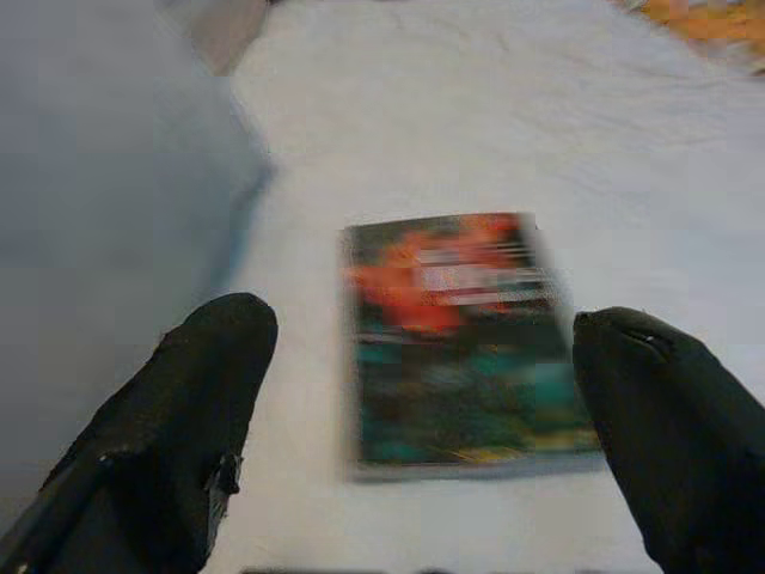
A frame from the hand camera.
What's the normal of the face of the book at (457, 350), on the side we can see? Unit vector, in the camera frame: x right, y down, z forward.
(-0.06, -0.70, -0.71)

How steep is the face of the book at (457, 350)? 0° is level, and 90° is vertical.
4 deg

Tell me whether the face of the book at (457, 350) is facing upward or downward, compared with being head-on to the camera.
Up

